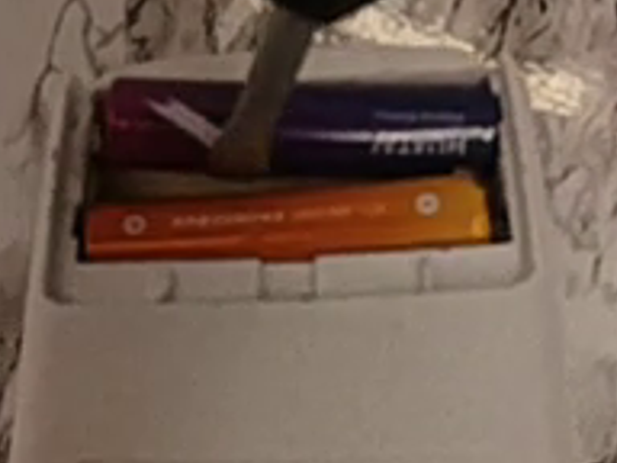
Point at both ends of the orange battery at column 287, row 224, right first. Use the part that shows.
column 490, row 210 and column 83, row 233
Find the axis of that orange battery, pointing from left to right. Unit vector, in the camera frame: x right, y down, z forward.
(1.00, -0.06, -0.05)
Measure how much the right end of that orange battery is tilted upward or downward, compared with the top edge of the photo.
3 degrees up
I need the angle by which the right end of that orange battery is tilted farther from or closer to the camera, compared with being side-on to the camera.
4 degrees closer
